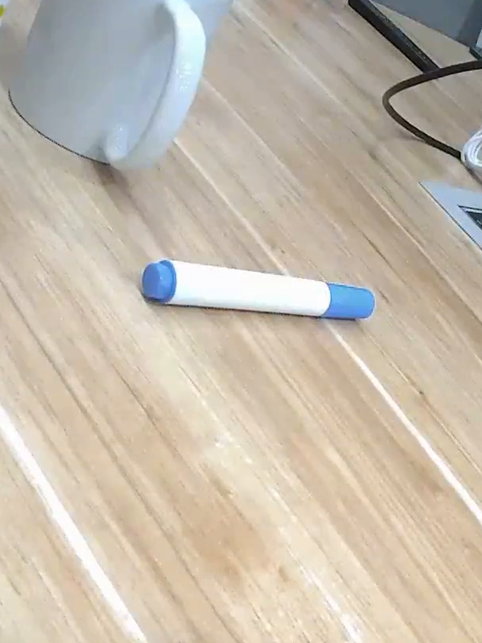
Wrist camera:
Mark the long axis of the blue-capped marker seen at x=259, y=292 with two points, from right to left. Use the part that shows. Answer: x=374, y=305 and x=141, y=278
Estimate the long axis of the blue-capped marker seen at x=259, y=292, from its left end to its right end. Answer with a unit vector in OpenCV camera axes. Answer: [0.77, 0.06, 0.63]
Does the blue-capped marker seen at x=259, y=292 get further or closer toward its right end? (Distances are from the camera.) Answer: Further
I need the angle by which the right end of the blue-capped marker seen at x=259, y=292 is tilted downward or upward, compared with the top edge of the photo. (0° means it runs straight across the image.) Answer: Down by 7°
